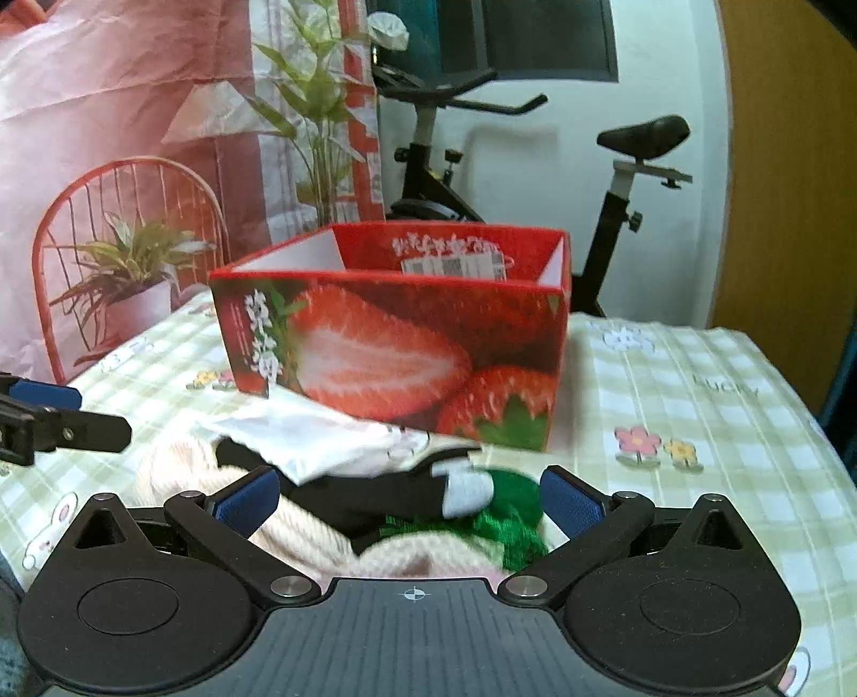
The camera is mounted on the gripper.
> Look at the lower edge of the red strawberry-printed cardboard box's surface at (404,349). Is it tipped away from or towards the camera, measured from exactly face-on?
Away from the camera
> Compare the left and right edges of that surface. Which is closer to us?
The right edge
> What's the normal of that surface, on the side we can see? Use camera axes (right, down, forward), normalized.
x=-0.33, y=0.44, z=-0.84
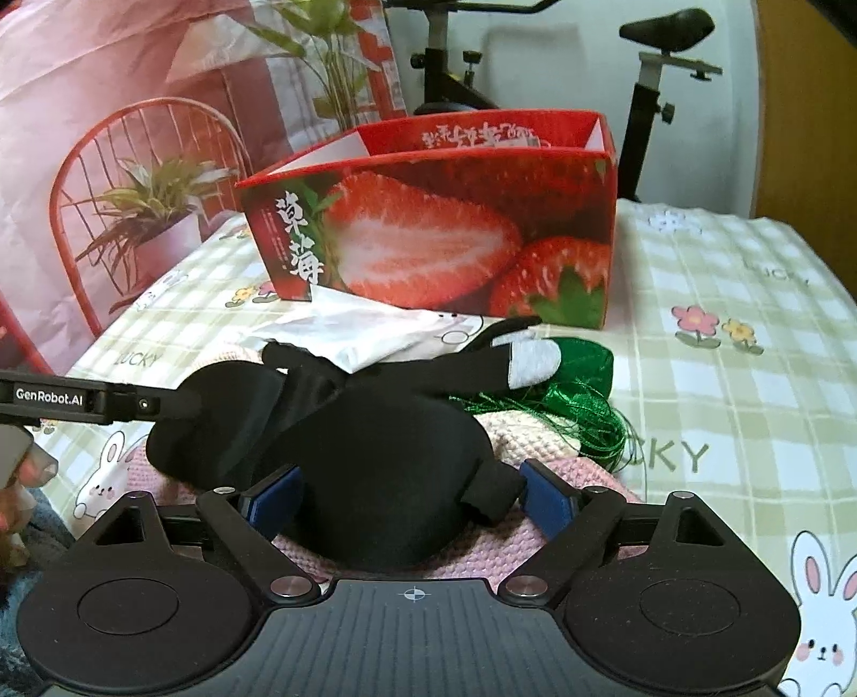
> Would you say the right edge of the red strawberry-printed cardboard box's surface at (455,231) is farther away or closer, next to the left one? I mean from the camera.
Closer
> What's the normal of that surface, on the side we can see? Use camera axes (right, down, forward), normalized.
x=-0.37, y=0.64, z=-0.68
